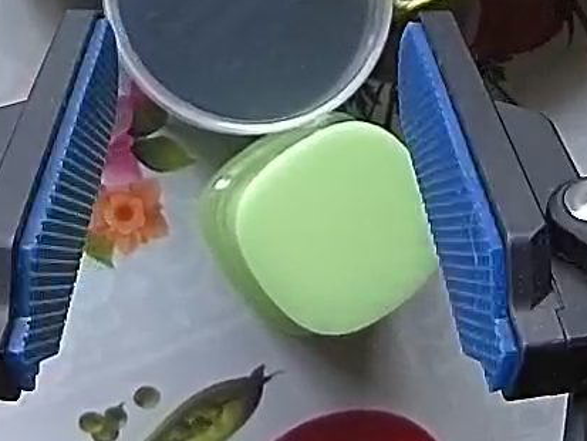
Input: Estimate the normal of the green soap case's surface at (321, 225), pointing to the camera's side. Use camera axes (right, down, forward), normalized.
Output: [0.21, 0.06, -0.98]
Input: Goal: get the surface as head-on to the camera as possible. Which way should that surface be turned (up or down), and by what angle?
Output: turn it 4° up
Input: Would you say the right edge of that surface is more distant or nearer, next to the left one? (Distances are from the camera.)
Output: more distant
